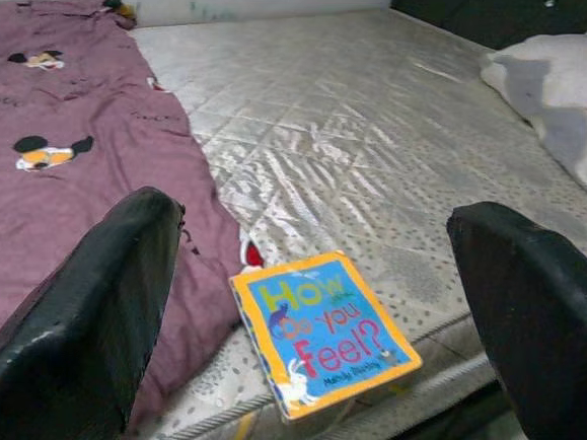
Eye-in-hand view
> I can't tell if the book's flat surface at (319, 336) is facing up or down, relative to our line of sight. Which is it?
up
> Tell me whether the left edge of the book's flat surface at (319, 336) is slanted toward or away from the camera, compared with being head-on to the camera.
toward
